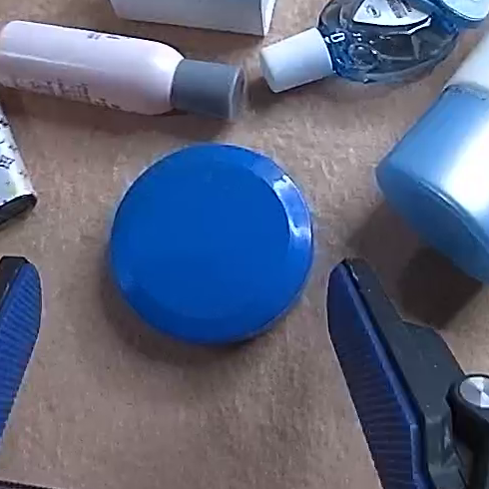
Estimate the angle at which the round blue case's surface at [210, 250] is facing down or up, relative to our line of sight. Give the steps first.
Normal (right, down, forward): [-0.11, -0.20, -0.97]
Result: 11 degrees up
